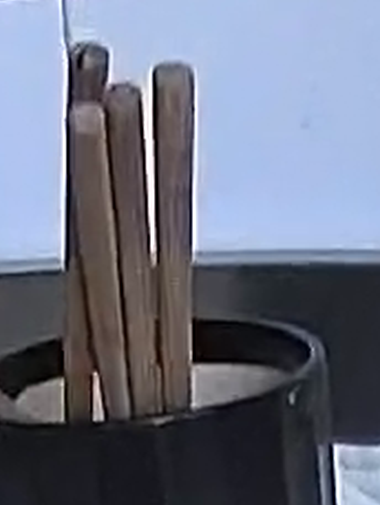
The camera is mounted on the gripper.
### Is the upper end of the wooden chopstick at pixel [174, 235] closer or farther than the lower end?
Closer

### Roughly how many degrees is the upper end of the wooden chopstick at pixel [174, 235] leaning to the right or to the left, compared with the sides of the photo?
1° left

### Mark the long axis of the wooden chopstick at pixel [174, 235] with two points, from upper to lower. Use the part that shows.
[172, 62] and [178, 409]

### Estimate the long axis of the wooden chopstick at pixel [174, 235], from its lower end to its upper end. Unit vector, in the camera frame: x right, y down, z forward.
[-0.01, -0.65, -0.76]

